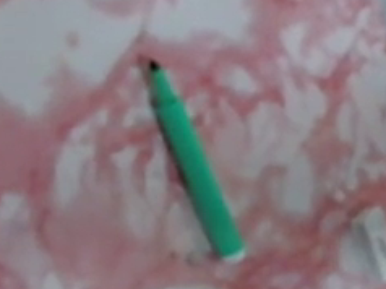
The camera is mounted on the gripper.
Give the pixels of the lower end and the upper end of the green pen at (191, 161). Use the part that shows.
(235, 261) and (150, 60)
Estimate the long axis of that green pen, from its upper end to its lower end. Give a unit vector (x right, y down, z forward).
(0.39, 0.91, 0.13)
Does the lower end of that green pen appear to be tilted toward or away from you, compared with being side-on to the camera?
Away
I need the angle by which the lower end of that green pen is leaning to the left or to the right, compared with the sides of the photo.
Right by 23°
